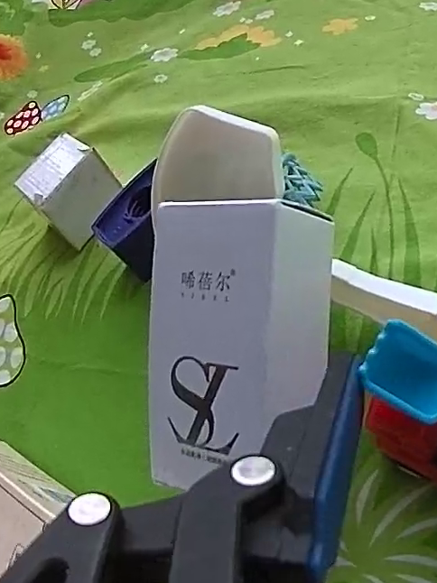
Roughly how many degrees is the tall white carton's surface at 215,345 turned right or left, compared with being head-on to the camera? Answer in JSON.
{"direction": "left", "degrees": 37}

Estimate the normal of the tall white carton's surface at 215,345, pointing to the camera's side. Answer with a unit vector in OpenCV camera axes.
x=-0.59, y=-0.04, z=-0.80

